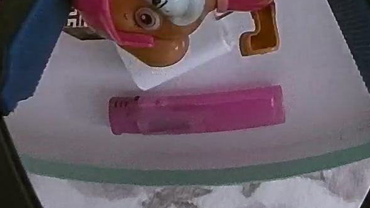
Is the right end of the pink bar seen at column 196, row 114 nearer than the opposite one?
Yes.
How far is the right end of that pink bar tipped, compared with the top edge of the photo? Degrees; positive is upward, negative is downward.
4
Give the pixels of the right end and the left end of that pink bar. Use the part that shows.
column 283, row 104 and column 108, row 116
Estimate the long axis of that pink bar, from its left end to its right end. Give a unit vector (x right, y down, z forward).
x=0.97, y=-0.08, z=-0.23
